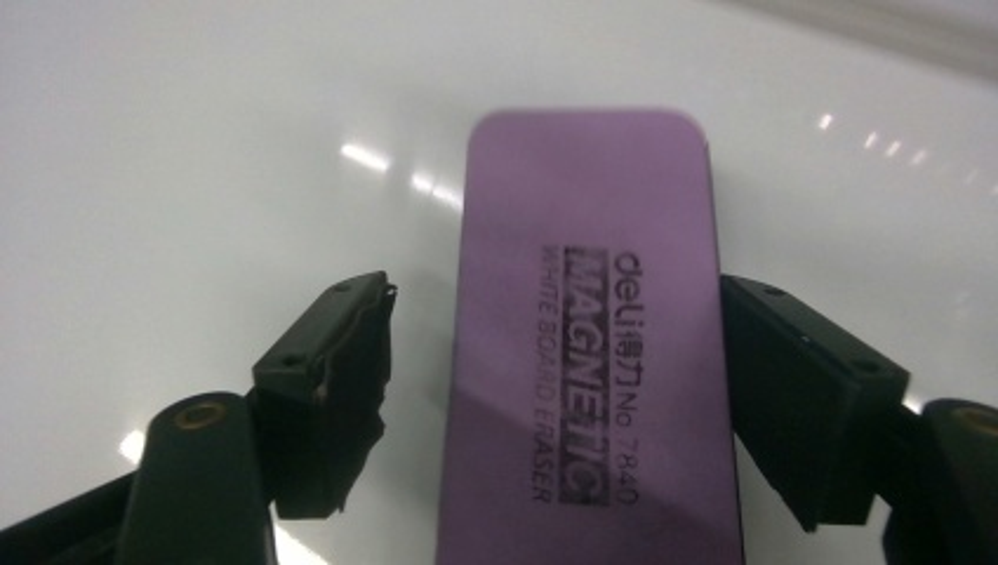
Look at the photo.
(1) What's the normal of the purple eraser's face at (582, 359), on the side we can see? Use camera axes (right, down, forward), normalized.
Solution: (-0.07, -0.30, -0.95)
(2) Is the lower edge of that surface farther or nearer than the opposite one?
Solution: nearer
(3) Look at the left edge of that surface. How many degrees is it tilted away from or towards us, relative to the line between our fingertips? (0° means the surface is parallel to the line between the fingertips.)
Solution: 5 degrees away
